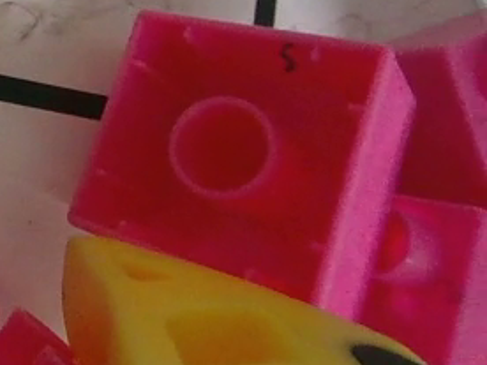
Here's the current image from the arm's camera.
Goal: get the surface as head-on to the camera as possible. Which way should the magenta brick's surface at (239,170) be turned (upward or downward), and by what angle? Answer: turn it downward by 10 degrees
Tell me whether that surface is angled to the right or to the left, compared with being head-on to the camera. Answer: to the left
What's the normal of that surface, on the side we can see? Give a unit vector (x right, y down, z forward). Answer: [-0.37, -0.15, -0.92]
